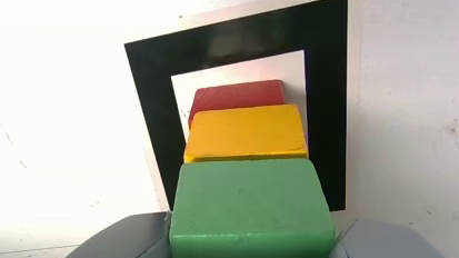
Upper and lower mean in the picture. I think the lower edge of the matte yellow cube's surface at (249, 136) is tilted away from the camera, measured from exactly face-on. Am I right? No.
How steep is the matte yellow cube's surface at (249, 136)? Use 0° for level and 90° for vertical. 89 degrees.
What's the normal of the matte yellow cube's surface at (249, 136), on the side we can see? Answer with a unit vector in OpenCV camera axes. x=-0.07, y=-0.93, z=-0.37
